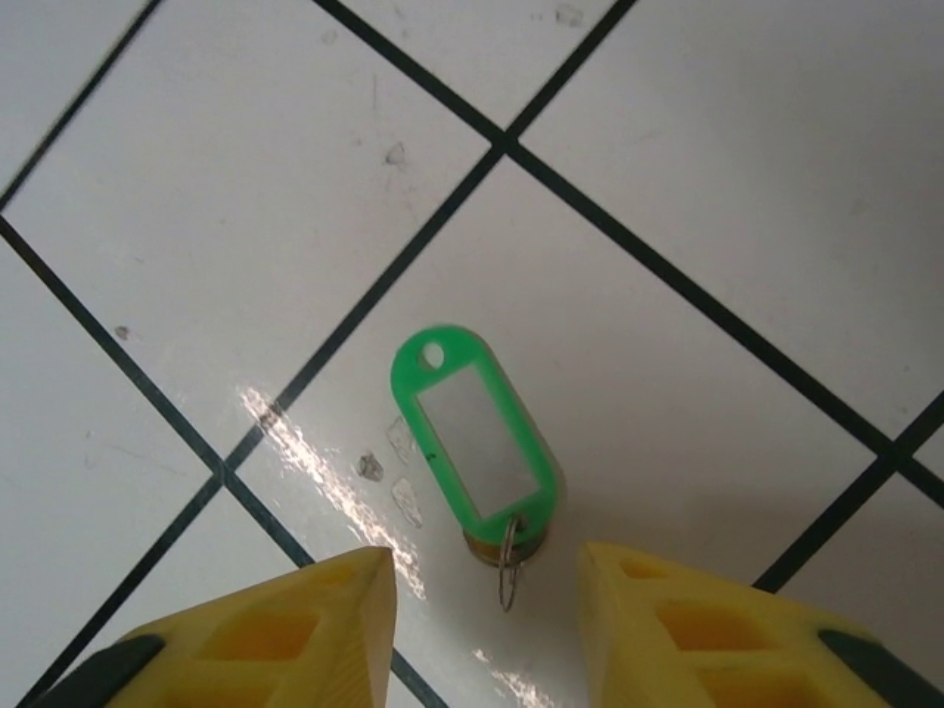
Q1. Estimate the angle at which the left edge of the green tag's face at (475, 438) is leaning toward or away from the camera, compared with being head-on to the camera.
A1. Away by 11°.

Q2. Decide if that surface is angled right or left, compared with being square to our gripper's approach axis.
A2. Left.

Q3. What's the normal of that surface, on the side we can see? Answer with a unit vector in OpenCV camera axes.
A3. [-0.20, -0.08, -0.98]

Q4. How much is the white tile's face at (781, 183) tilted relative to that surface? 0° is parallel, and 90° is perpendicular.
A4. 1°.

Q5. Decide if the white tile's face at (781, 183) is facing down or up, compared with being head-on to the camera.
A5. Up.

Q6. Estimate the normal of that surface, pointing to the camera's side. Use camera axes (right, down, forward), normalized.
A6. [-0.21, -0.08, -0.97]

